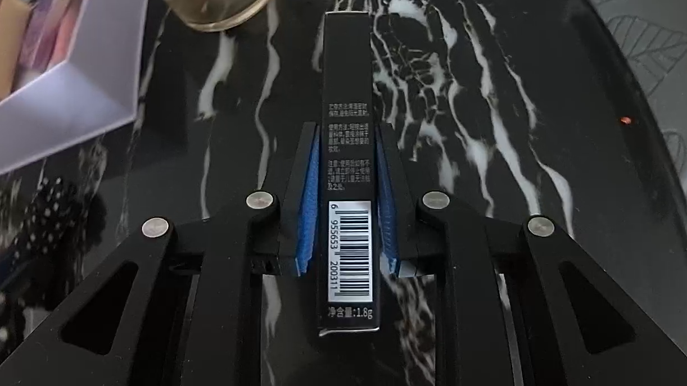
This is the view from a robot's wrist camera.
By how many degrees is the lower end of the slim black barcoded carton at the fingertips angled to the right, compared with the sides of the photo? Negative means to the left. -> 1
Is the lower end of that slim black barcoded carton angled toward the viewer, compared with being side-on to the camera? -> Yes
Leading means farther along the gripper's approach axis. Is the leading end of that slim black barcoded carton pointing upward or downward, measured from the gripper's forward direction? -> Up
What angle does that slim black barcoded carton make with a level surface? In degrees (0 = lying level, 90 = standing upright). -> 1 degree
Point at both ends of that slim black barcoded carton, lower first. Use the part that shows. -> [350, 334] and [345, 12]
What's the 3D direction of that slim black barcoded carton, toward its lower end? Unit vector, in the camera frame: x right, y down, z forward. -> x=0.01, y=0.98, z=-0.19
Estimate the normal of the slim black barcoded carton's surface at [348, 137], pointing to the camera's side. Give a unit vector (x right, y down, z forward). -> x=-0.04, y=-0.18, z=-0.98
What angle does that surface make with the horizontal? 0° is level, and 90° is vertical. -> 10 degrees
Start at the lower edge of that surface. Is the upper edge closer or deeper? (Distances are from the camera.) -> Deeper
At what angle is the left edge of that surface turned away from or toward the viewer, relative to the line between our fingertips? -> 2 degrees away
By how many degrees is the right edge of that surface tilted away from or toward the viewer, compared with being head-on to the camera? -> 1 degree toward
